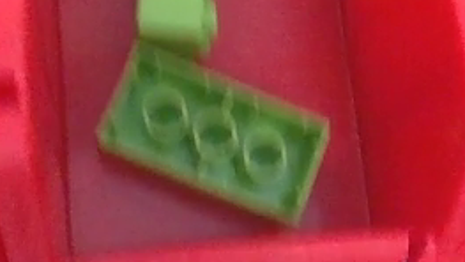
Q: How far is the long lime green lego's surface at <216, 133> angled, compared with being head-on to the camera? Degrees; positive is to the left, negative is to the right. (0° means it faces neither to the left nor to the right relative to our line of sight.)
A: -4
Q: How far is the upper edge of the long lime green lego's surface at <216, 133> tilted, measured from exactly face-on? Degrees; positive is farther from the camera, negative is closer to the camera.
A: 8
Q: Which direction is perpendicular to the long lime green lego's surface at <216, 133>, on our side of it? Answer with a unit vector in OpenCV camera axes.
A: (0.09, -0.14, -0.99)
